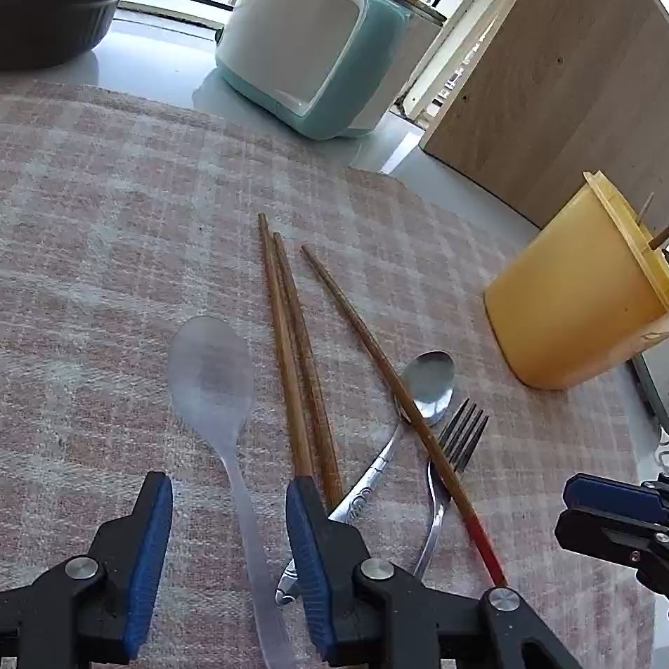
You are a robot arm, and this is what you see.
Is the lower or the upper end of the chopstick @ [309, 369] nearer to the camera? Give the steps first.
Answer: Ends: upper [275, 231]; lower [336, 508]
Axis, lower to upper (right, down, forward): x=-0.23, y=-0.85, z=0.47
Result: Lower.
